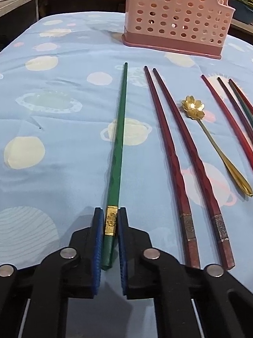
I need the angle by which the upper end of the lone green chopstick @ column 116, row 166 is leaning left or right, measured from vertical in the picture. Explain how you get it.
Ends: upper column 125, row 62; lower column 105, row 270
Result: Right by 5 degrees
